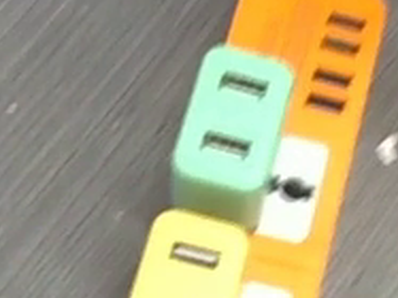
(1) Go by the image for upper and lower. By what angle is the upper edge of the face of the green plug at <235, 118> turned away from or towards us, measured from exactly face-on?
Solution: 24 degrees away from us
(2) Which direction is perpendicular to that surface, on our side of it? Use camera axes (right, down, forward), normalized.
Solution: (-0.03, -0.38, -0.93)
